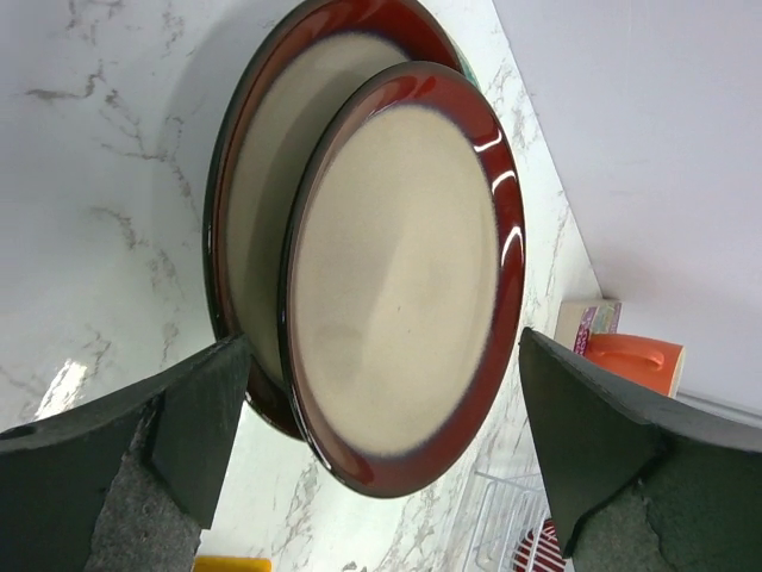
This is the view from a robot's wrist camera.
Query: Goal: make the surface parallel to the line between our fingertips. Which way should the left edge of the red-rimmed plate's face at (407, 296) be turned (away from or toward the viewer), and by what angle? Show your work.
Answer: Normal (right, down, forward): x=0.77, y=0.12, z=-0.63
Line between the fingertips: x=1.00, y=-0.01, z=-0.02
Result: turn it away from the viewer by 51°
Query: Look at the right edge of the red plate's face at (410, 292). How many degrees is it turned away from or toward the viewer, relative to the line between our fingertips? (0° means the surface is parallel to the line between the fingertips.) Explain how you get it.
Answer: Normal (right, down, forward): x=0.77, y=0.12, z=-0.63
Line between the fingertips: x=1.00, y=-0.01, z=-0.02
Result: away by 51°
